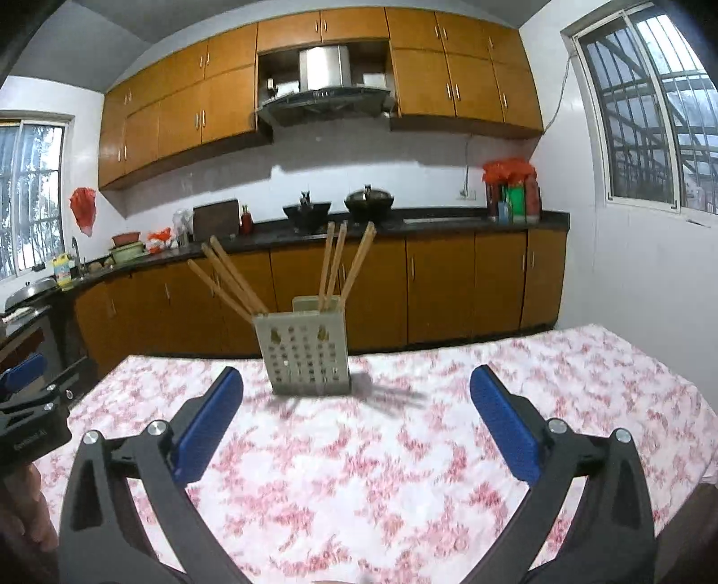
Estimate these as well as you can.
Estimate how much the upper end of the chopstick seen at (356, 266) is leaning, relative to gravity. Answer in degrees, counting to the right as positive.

24

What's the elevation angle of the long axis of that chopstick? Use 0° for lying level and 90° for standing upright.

62°.

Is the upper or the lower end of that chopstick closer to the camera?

Upper.

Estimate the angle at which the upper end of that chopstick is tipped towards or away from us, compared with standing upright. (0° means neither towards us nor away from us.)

Towards by 17°.

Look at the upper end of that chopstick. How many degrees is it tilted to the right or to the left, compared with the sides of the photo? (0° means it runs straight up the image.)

Right by 22°.

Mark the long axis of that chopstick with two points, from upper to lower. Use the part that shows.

(374, 223) and (338, 310)

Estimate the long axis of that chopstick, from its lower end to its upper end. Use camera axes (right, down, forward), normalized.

x=0.35, y=-0.79, z=-0.51

